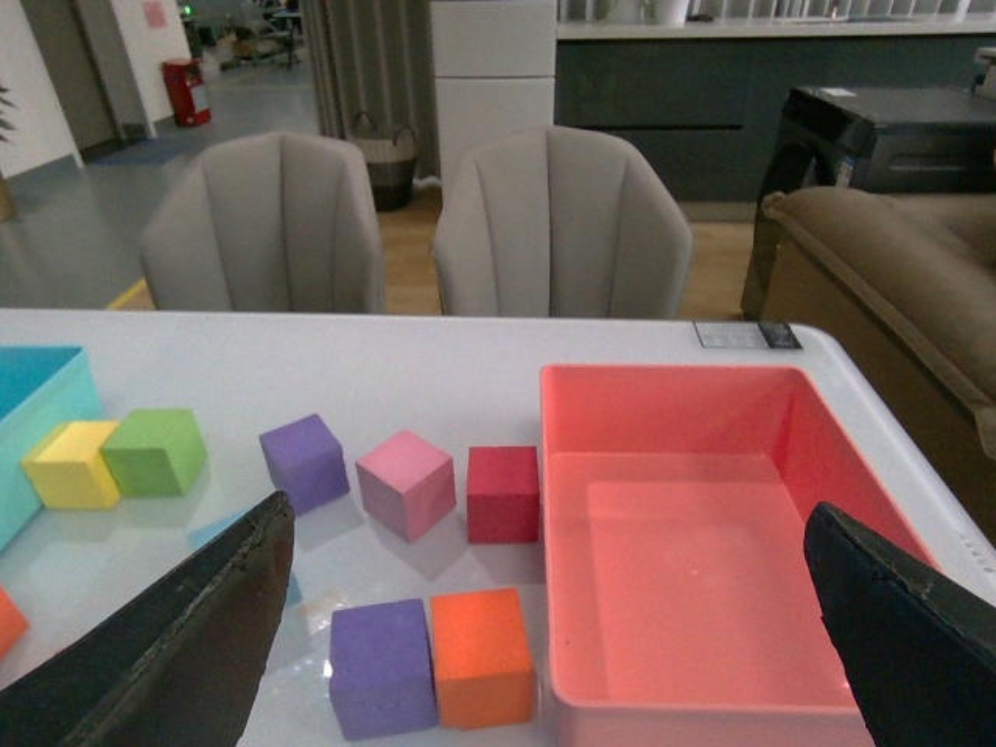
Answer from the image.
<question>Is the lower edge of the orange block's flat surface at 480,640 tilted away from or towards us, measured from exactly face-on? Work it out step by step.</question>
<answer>Normal (right, down, forward): (-0.01, -0.80, -0.60)
Result: towards</answer>
